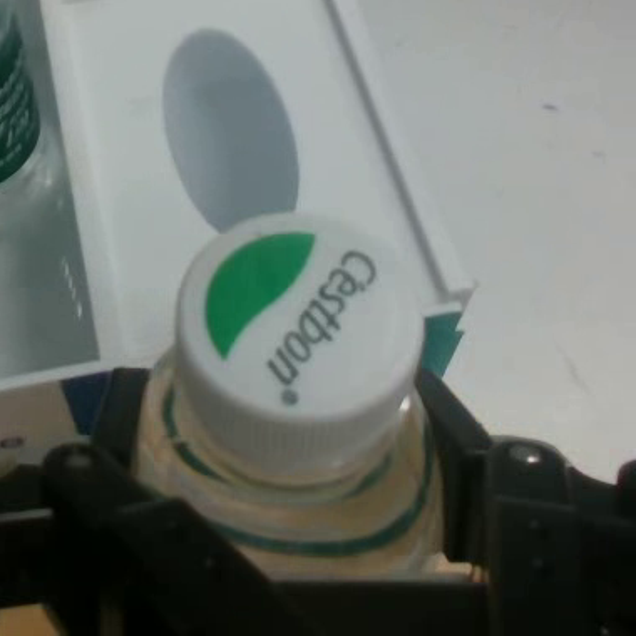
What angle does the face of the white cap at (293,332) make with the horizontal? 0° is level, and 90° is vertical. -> 3 degrees
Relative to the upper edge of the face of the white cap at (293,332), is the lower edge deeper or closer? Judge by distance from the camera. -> closer
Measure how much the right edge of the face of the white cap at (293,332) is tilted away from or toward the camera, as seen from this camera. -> away from the camera by 5 degrees
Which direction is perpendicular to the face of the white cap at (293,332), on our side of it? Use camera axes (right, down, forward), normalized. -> x=0.09, y=-0.48, z=-0.87
